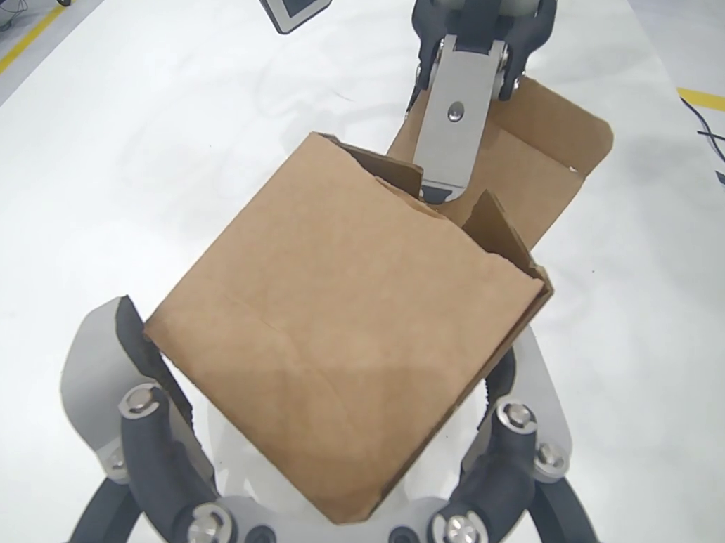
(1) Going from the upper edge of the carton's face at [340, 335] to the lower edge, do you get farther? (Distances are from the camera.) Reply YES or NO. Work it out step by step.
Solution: Normal (right, down, forward): (0.01, -0.32, -0.95)
Result: NO
